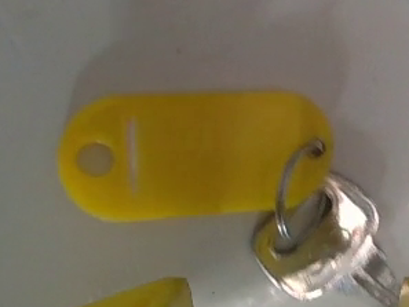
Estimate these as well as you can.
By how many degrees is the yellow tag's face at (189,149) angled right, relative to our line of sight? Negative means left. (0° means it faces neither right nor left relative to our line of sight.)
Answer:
7
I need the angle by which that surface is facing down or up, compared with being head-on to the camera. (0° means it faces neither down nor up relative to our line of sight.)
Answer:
13° down.
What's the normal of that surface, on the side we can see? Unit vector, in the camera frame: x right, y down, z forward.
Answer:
[0.14, 0.24, -0.96]
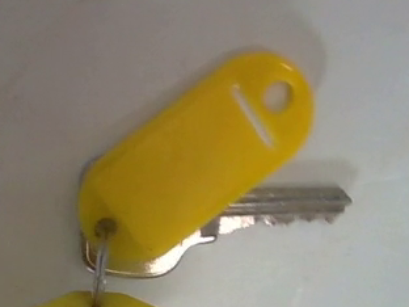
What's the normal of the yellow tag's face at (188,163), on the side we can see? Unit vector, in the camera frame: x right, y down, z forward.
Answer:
[0.29, 0.20, -0.94]
